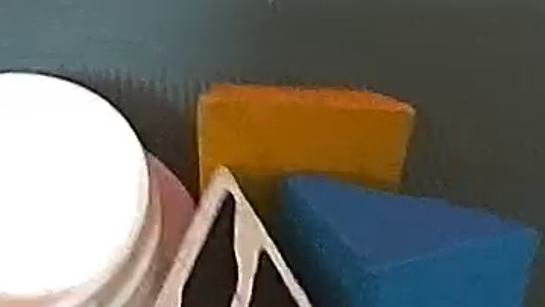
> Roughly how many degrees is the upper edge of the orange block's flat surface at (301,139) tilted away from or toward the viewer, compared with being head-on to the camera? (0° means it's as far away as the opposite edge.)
Toward by 32°
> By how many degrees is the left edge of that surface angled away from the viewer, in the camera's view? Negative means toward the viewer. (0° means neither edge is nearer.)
1
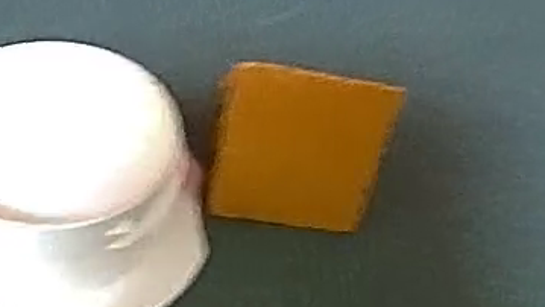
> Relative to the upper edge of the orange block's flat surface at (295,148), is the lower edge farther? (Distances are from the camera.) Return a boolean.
True
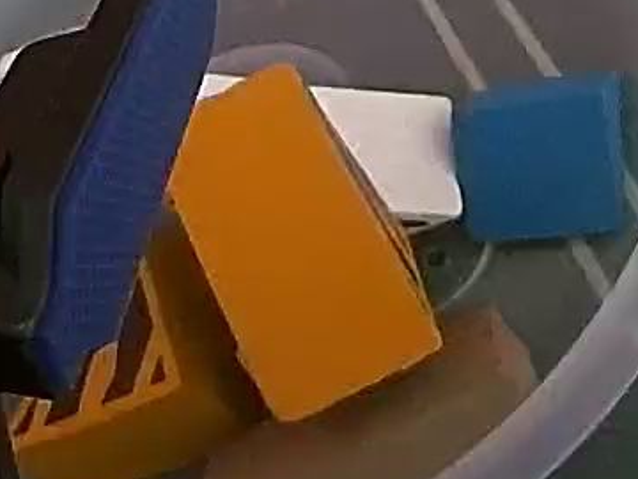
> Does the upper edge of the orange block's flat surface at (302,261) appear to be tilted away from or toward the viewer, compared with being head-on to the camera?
Away
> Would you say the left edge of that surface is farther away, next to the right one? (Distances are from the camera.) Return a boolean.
True
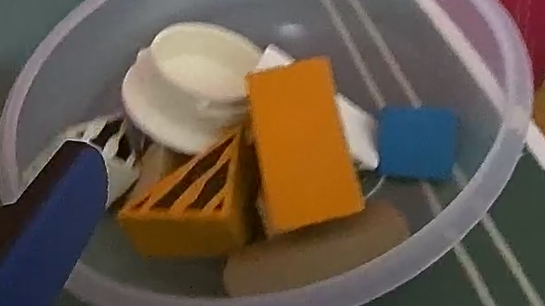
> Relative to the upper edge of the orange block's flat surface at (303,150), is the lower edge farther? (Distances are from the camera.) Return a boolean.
False
